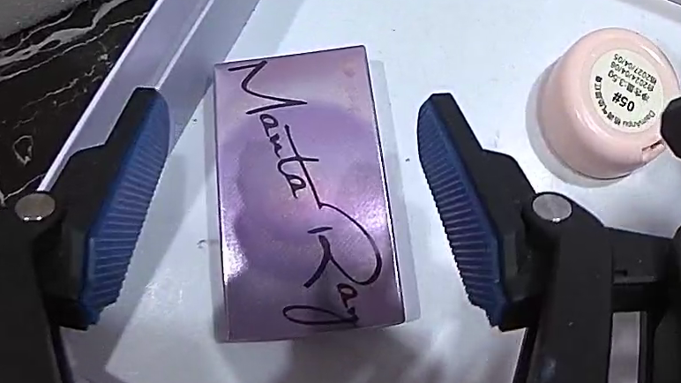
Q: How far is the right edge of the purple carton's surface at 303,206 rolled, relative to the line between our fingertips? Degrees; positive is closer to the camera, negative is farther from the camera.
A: 4
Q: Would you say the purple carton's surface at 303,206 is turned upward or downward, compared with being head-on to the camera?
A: up
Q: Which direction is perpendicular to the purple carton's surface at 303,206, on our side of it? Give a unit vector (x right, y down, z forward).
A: [0.03, -0.17, -0.99]
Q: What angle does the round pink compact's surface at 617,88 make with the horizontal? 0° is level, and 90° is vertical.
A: 1 degree
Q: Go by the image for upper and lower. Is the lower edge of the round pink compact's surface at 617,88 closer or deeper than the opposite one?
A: closer
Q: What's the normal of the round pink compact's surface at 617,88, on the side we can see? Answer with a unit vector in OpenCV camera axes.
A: [0.02, -0.16, -0.99]
